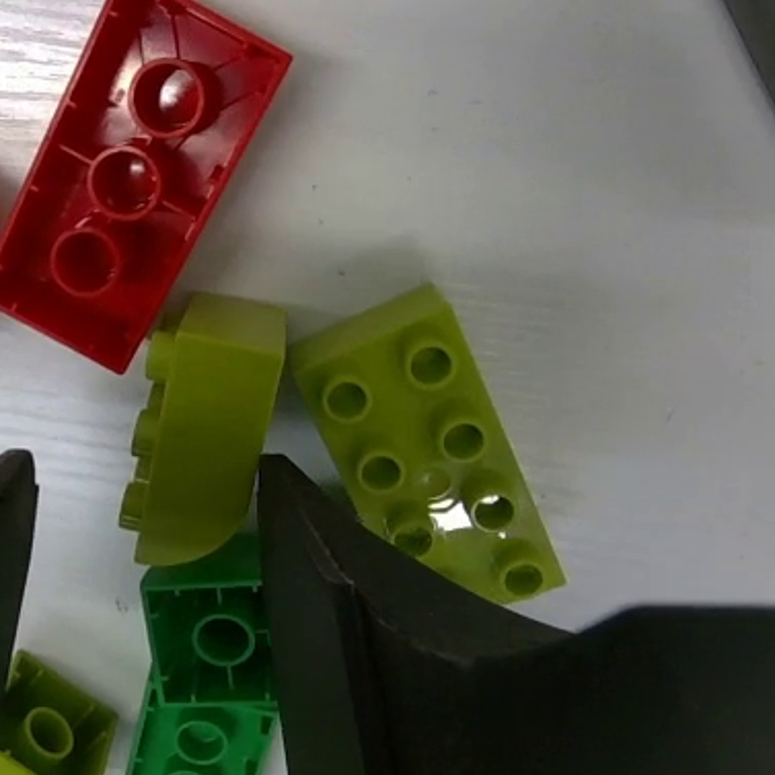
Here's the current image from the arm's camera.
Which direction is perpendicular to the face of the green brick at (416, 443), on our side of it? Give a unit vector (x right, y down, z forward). x=0.14, y=0.30, z=-0.94
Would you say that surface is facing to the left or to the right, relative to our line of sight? right
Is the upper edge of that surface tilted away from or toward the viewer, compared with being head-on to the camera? toward
